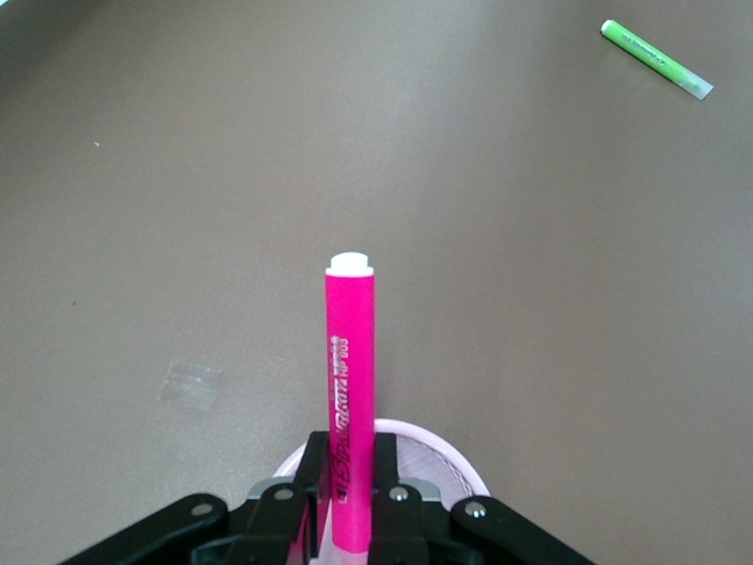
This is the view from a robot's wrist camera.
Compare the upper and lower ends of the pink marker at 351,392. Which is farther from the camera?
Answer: lower
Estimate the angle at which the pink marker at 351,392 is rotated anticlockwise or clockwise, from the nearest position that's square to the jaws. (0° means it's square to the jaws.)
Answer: 1° clockwise
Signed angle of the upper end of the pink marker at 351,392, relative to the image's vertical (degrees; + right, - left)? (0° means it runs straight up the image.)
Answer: 0
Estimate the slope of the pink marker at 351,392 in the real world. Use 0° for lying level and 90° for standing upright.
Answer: 36°
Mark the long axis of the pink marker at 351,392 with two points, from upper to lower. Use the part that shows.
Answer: 350,252 and 352,552
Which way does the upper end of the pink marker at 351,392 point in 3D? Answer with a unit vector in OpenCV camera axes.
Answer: x=0.00, y=-0.99, z=-0.15
